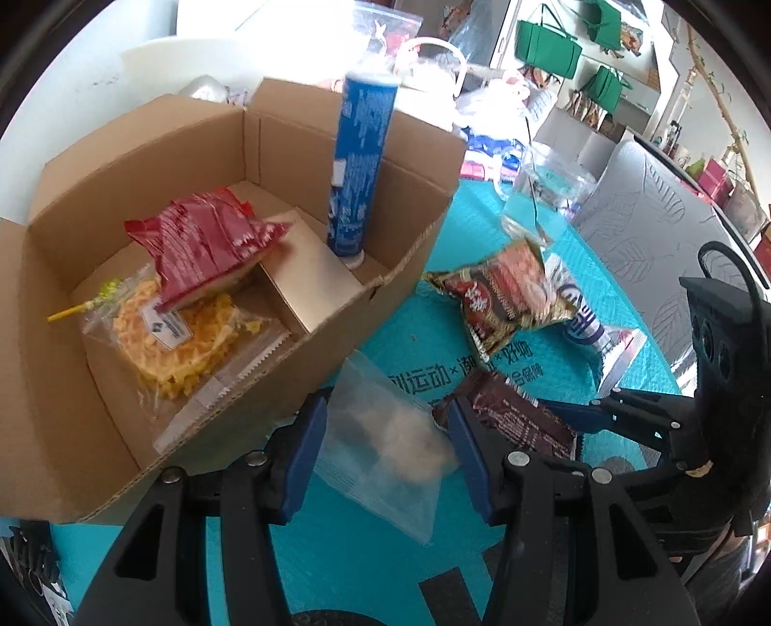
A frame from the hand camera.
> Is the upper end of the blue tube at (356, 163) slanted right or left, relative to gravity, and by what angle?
0 degrees
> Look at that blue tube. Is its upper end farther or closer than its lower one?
Closer
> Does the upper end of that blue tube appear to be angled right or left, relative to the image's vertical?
Right
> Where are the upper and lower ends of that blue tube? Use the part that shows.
(372, 69) and (343, 259)
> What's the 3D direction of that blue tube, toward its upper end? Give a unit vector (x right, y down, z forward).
[0.18, -0.54, -0.82]
